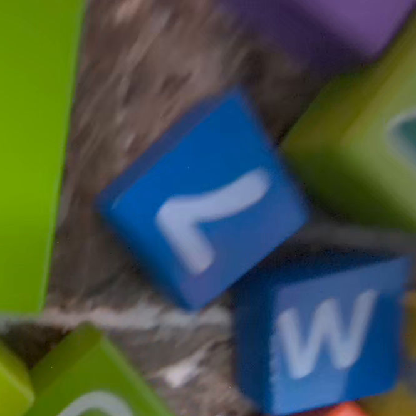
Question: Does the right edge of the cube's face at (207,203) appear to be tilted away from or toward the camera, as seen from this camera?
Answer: away from the camera

